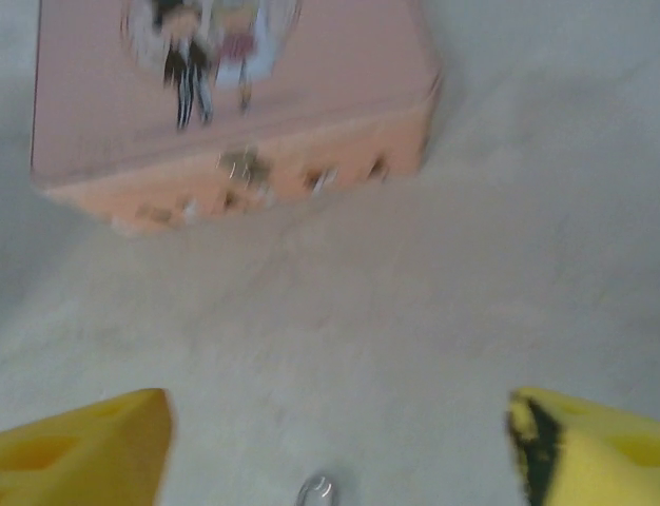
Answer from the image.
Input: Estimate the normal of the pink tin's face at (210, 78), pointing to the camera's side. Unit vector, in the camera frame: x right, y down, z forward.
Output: [-0.13, -0.29, -0.95]
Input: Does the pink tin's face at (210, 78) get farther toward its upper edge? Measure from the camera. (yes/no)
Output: yes
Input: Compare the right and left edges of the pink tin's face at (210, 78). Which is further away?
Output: left
